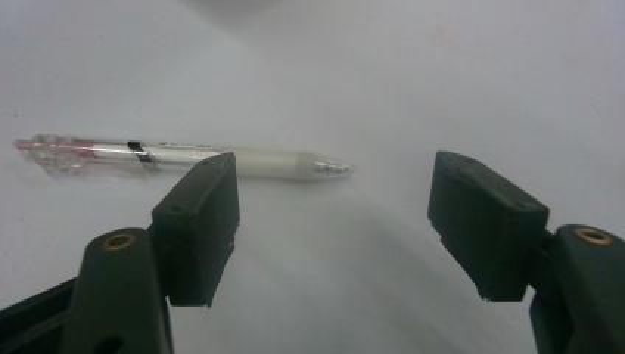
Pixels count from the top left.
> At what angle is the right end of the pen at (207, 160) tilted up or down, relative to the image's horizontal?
3° down
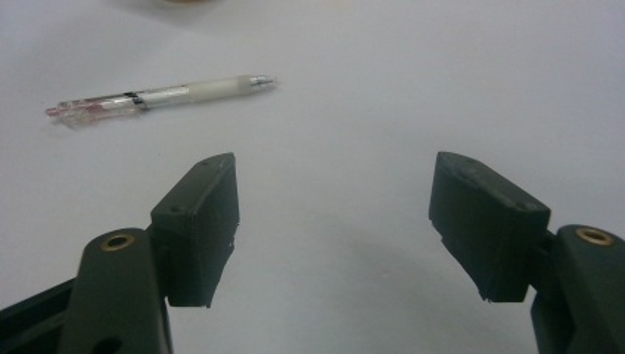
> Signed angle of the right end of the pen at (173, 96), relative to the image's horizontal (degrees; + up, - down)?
9
